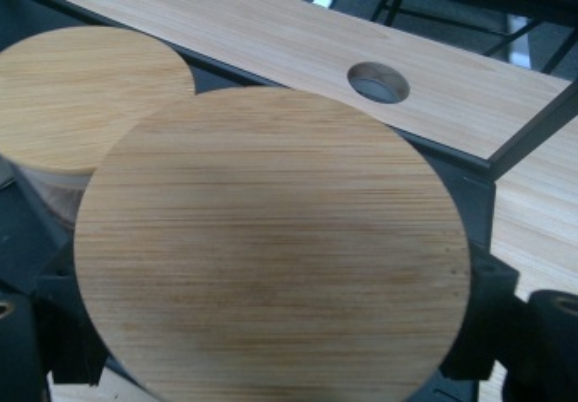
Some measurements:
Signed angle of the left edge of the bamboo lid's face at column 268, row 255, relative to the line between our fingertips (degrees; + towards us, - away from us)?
0
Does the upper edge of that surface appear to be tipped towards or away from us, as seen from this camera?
Away
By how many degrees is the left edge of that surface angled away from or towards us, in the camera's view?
Towards by 8°
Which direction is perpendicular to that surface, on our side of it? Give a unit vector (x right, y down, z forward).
[0.17, -0.49, -0.86]
